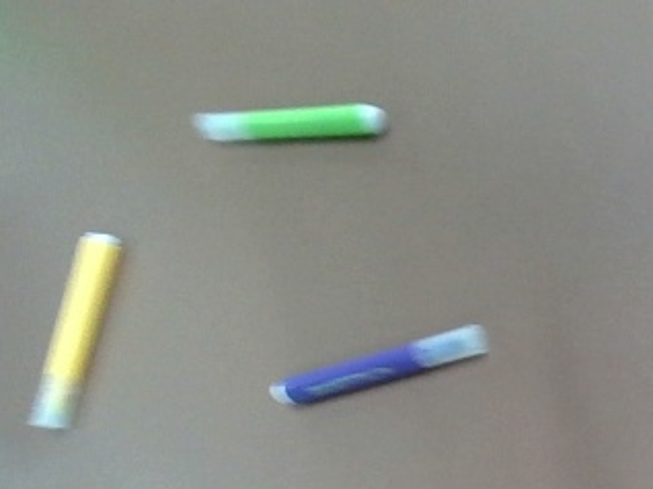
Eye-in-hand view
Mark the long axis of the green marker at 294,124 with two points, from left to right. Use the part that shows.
195,129 and 387,119

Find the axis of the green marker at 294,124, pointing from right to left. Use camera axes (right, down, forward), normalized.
[-0.74, 0.03, 0.68]

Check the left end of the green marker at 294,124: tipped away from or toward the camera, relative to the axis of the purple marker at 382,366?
Away.

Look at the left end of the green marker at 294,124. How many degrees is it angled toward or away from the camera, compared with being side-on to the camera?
Away by 44°.

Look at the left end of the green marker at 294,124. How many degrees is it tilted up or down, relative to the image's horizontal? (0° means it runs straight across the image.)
Down by 3°.

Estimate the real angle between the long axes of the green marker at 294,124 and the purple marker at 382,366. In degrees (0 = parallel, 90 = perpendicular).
18°.

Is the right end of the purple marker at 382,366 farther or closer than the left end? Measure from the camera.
Closer.

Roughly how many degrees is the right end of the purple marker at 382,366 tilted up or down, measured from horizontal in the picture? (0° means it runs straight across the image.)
Up by 16°.

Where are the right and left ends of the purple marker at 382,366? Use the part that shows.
485,337 and 272,397

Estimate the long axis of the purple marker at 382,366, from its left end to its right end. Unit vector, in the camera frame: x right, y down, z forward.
[0.78, -0.31, -0.55]

